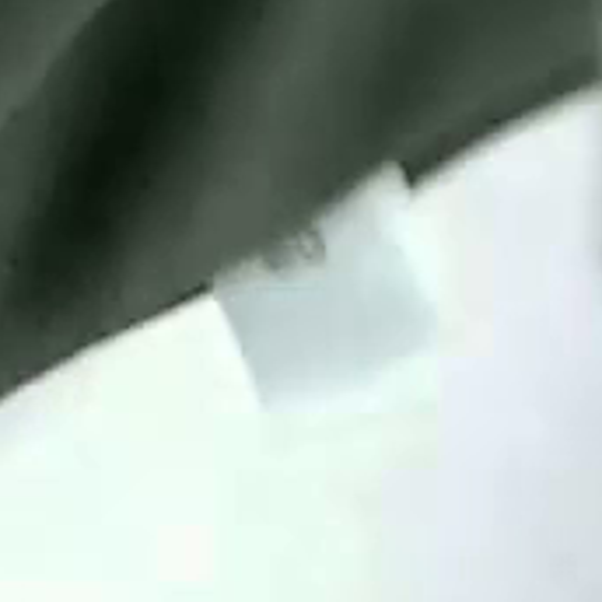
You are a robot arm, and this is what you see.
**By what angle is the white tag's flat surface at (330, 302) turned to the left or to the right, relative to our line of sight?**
27 degrees to the right

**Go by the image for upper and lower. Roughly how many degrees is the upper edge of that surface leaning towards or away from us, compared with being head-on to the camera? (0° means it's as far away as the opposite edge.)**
30 degrees towards us

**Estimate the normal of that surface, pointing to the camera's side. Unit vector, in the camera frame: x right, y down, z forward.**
x=0.40, y=0.45, z=-0.80

